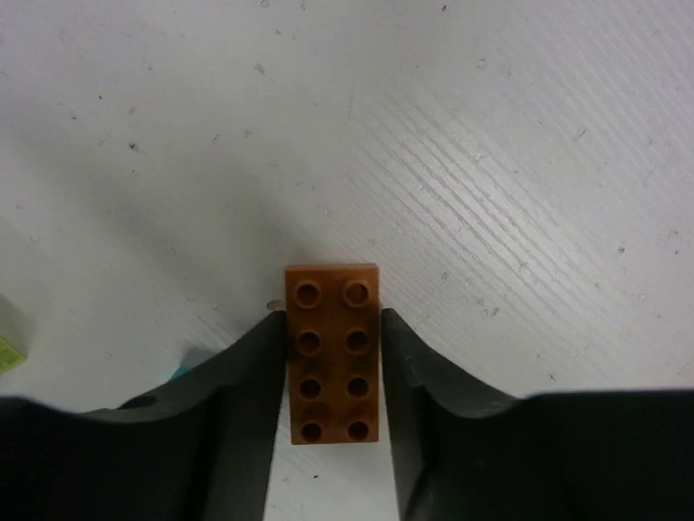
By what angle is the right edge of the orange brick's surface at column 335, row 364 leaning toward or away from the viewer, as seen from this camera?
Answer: 1 deg away from the viewer
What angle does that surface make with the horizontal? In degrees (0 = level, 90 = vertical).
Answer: 4 deg
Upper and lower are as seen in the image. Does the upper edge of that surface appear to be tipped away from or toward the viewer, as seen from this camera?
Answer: toward the viewer
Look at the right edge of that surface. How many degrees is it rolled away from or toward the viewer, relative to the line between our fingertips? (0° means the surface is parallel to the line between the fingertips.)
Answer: 3 deg away from the viewer
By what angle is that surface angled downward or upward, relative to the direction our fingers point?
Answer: 44 deg upward
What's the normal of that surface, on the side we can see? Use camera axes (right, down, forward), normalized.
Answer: x=0.04, y=0.10, z=-0.99
